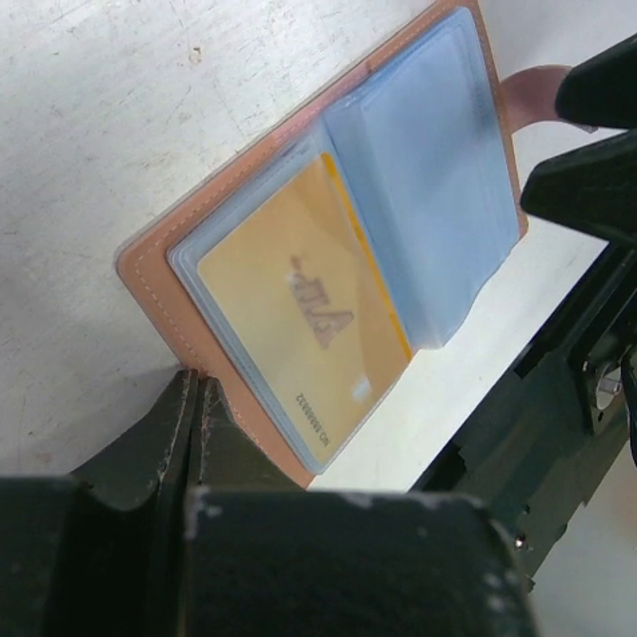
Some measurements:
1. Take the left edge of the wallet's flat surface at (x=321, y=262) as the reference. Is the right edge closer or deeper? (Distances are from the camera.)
deeper
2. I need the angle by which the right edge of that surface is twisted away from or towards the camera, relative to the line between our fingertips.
30 degrees away
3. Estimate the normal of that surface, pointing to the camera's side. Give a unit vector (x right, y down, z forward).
(0.64, 0.17, -0.75)
